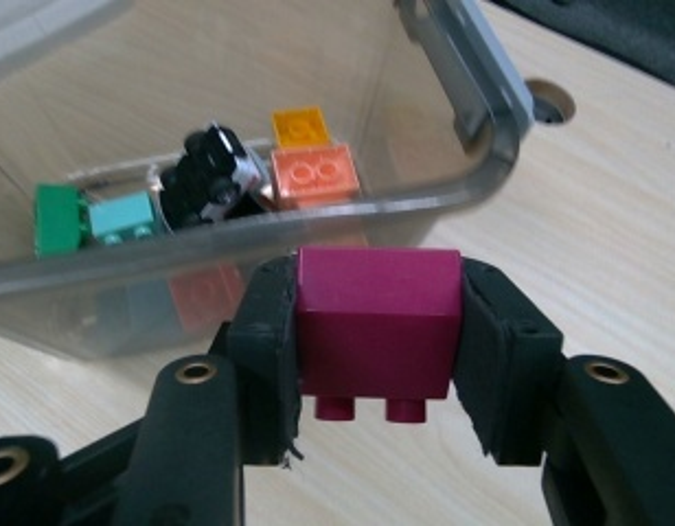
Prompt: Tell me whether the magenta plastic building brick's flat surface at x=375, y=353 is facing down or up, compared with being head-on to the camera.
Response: Down

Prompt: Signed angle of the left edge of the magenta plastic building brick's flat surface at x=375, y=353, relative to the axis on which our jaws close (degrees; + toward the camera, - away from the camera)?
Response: -2

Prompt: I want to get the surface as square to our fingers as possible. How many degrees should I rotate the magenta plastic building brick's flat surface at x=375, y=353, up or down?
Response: Turn it 7 degrees up

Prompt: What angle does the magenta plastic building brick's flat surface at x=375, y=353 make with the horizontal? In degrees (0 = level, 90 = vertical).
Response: 52 degrees

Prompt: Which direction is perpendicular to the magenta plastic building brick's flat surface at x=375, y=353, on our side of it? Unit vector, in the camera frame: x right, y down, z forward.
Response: [-0.01, 0.42, -0.91]

